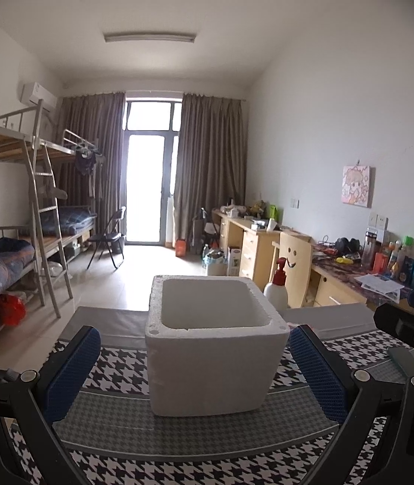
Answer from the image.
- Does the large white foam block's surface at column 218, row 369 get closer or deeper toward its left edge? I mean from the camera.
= closer
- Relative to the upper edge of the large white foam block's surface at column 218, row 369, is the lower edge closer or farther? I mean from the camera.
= farther
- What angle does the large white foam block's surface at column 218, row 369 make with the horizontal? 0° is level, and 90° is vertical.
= 90°
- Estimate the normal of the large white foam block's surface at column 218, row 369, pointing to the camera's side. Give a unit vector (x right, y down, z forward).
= (0.16, 0.25, -0.96)
